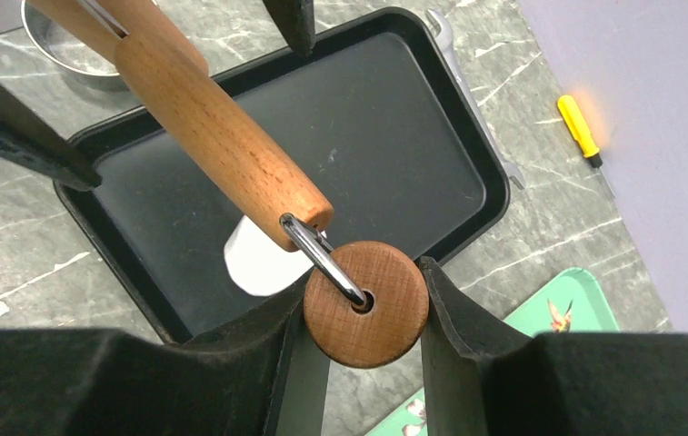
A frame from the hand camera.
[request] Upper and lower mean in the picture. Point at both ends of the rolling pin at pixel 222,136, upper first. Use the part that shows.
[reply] 94,5 and 318,235
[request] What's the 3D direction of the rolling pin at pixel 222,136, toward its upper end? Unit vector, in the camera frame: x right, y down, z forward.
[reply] (-0.68, -0.69, 0.24)
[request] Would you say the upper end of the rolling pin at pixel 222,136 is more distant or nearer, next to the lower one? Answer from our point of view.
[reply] more distant
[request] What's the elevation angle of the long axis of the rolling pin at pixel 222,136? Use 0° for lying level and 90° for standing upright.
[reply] 22°
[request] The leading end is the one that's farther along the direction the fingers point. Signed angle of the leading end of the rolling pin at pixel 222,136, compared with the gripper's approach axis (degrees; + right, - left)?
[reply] -49
